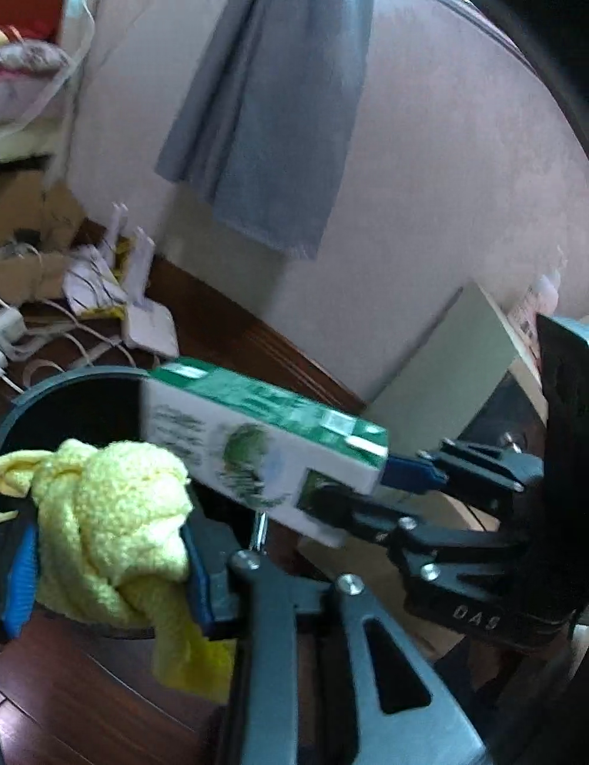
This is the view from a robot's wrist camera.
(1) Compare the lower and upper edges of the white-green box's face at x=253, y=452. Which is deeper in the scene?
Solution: Lower.
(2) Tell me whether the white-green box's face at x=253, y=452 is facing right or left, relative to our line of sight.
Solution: Left.
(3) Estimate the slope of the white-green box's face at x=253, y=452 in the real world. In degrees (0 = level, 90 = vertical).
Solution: 75 degrees.
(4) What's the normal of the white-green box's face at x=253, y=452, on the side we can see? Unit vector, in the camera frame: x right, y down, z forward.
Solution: x=-0.28, y=0.23, z=-0.93
